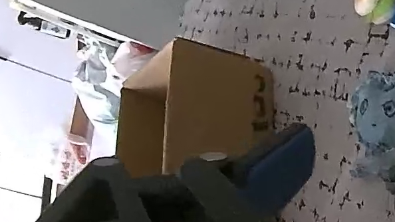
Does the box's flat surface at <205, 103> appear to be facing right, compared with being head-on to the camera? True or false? true
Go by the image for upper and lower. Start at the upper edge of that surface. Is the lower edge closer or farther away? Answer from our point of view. closer
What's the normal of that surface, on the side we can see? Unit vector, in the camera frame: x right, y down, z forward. x=0.38, y=-0.24, z=-0.89
